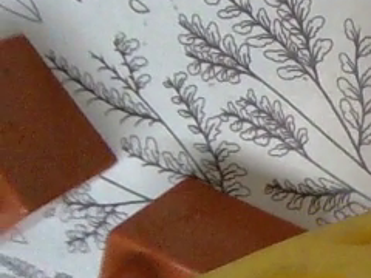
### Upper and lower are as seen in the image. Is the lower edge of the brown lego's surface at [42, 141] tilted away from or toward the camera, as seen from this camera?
Toward the camera.

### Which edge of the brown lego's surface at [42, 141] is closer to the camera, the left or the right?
The left edge.

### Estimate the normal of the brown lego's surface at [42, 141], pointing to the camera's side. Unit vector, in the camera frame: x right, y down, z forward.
[0.45, -0.30, -0.84]

